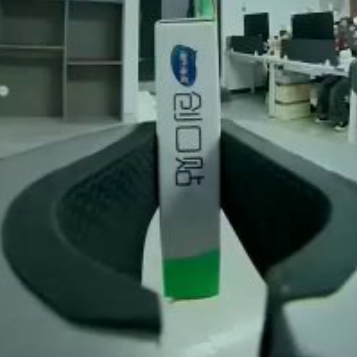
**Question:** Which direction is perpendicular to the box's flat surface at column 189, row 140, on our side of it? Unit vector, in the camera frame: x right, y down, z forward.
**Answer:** [-0.04, 0.40, -0.91]

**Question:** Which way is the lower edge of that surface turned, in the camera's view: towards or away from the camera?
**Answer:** Away.

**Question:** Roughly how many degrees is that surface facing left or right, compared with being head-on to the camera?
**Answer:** 0°.

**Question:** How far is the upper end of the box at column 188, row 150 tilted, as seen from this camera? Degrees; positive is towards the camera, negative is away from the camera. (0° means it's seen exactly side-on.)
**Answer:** 23

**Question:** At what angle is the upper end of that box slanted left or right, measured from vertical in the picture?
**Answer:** 2° left.

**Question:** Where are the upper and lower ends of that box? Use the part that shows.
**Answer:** column 183, row 21 and column 193, row 297

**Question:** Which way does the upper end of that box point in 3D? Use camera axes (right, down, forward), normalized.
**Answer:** [-0.04, -0.92, -0.40]

